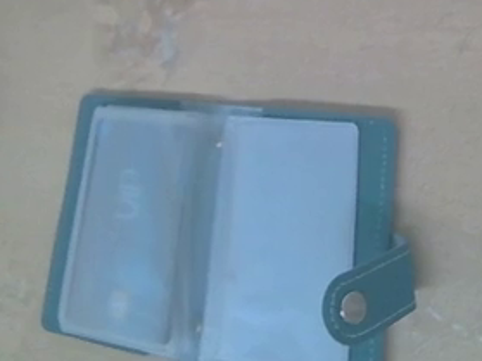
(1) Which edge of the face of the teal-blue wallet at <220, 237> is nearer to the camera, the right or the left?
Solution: The right edge.
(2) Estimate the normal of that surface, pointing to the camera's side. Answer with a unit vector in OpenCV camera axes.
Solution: (-0.45, 0.02, -0.89)
